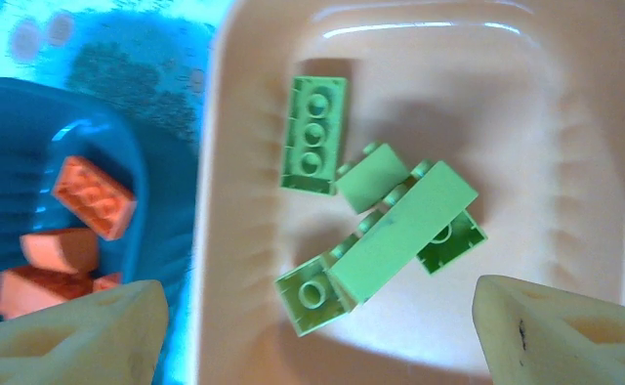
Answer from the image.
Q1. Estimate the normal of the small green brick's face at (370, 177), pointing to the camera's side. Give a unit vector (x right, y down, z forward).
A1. (-0.35, 0.04, -0.94)

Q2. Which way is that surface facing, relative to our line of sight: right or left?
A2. Left.

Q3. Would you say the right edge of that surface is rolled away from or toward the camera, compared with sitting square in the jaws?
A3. Toward.

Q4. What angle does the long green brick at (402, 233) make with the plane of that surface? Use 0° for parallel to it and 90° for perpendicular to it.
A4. 1 degree.

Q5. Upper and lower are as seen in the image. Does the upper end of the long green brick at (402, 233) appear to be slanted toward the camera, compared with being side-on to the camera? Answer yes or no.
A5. Yes.

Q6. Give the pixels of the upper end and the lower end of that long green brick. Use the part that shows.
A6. (458, 174) and (345, 291)

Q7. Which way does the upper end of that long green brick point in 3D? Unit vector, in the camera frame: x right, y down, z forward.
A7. (0.64, -0.72, -0.26)

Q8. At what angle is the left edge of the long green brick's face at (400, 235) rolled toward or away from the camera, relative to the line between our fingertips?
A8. Away by 18 degrees.

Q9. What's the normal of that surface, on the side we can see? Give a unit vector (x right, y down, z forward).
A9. (-0.31, 0.06, -0.95)

